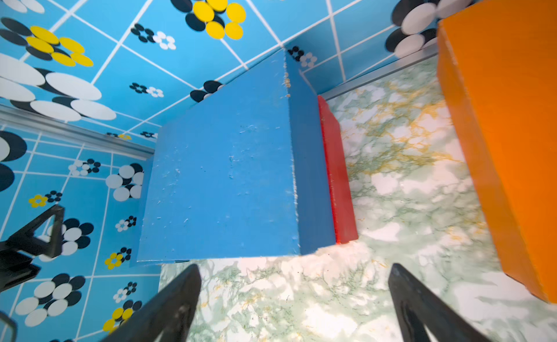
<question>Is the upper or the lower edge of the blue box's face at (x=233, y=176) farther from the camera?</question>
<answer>upper</answer>
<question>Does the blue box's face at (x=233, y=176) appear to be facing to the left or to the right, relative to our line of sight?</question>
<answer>left</answer>
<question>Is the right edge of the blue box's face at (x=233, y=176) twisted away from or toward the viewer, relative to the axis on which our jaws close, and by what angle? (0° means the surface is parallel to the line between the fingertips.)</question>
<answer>31° toward</answer>
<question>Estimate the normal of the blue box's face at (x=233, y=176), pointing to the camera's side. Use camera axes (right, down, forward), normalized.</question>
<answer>[-0.57, -0.21, -0.80]</answer>
